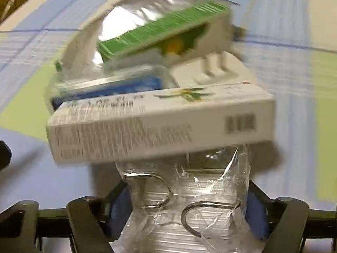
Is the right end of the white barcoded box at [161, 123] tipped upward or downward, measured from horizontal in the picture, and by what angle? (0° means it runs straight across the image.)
8 deg up
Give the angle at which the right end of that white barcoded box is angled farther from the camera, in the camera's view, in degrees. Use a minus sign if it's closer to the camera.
0
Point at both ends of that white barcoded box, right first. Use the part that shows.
[275, 107] and [47, 139]
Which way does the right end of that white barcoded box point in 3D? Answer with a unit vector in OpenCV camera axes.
x=0.99, y=-0.14, z=0.03
